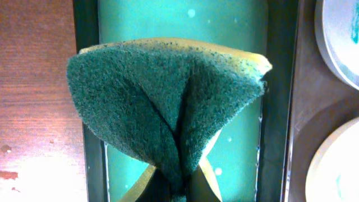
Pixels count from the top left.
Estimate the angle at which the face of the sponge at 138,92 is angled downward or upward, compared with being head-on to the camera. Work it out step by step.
Normal (right, down, forward): (-0.04, 0.24, -0.97)
Result: downward by 12 deg
